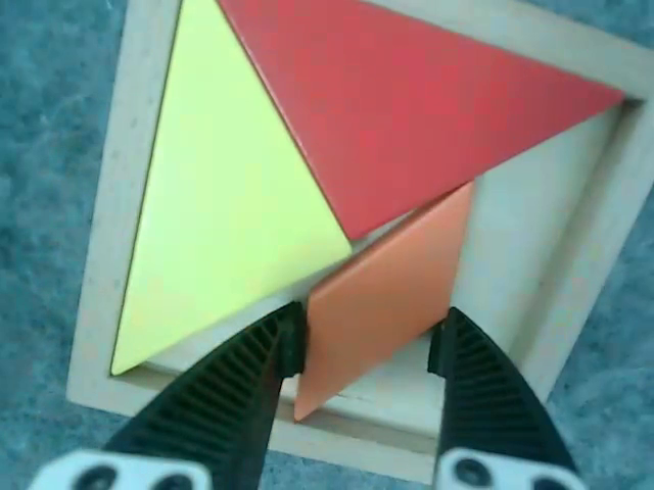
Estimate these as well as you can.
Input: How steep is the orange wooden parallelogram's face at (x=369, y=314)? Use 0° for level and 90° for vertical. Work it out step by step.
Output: Normal (right, down, forward): [-0.02, 0.31, -0.95]
Up: [-0.02, 0.27, -0.96]
Result: 3°.
